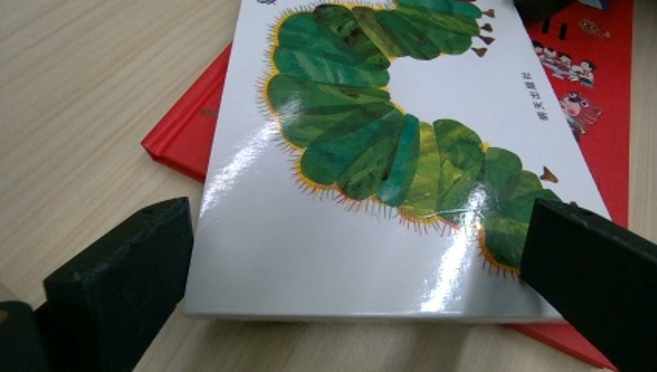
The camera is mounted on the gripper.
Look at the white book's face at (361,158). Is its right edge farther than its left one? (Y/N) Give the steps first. Normal (right, down, forward): x=0.08, y=-0.47, z=-0.88
Result: Y
